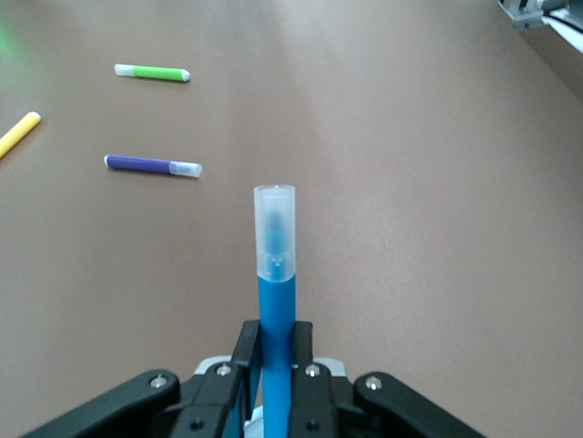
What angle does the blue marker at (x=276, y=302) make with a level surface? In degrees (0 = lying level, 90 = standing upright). 42°
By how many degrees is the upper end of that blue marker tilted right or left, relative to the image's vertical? 1° left
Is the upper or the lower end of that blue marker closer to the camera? the upper end
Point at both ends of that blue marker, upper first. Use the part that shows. (x=275, y=185) and (x=278, y=437)
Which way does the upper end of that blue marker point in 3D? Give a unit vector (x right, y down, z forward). (0.00, -0.98, -0.21)
